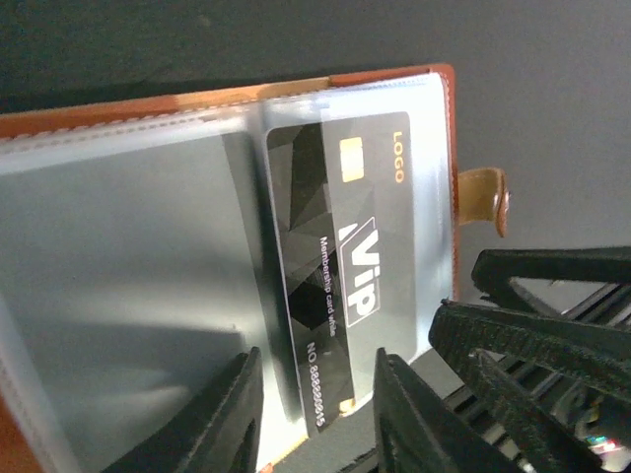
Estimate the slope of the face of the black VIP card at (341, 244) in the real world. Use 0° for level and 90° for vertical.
1 degree

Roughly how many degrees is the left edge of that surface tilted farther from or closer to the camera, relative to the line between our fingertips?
closer to the camera by 41 degrees

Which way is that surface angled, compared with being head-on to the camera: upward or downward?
downward

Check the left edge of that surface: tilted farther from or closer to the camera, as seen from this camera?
closer to the camera

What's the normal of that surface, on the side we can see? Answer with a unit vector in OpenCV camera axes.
(0.64, 0.16, -0.75)

